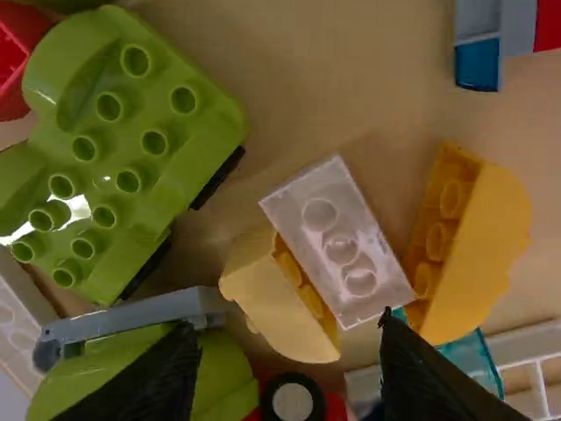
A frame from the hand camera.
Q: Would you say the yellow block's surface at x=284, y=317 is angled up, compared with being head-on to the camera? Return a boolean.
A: False
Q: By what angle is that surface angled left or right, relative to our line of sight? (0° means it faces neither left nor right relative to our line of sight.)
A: 1° left.
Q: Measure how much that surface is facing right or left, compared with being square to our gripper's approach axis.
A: 0°.
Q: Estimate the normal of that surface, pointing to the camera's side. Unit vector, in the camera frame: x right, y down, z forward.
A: [-0.03, 0.35, -0.94]
